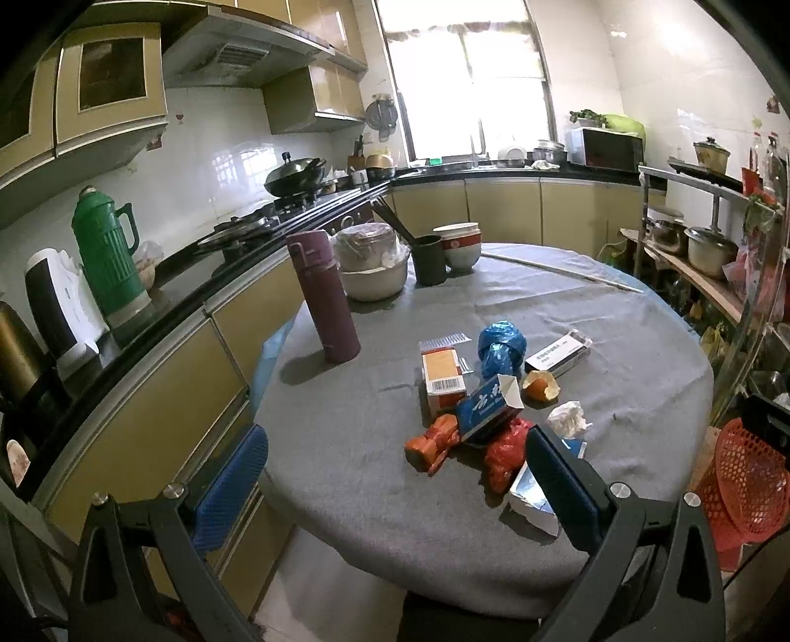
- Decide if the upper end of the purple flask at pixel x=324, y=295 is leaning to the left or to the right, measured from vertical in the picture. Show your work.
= Ends: upper x=303, y=230; lower x=347, y=360
Result: left
